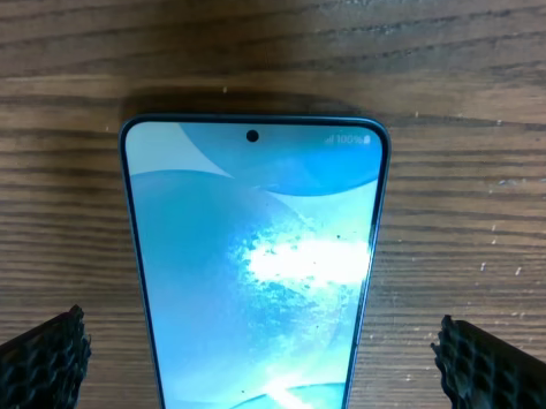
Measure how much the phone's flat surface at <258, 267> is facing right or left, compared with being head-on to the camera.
left by 3 deg
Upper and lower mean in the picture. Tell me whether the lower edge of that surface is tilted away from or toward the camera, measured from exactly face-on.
away from the camera
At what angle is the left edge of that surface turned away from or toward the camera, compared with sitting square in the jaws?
away from the camera by 1 deg
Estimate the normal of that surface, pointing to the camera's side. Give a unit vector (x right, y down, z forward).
x=-0.01, y=0.43, z=-0.90
